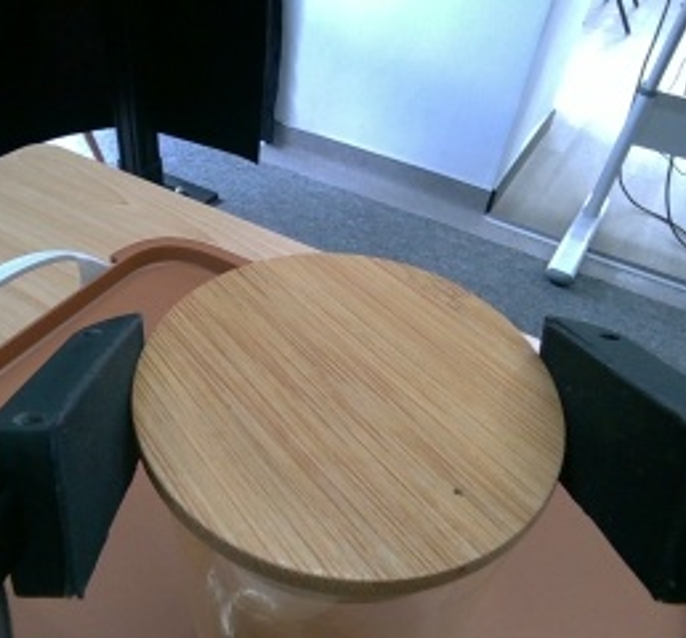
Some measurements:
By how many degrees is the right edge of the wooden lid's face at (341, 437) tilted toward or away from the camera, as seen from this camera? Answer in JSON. {"direction": "away", "degrees": 5}
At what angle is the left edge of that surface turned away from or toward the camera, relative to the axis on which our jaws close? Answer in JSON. {"direction": "none", "degrees": 0}
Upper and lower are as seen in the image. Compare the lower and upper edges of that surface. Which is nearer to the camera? lower
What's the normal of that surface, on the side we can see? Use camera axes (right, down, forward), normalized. x=0.07, y=-0.75, z=-0.66
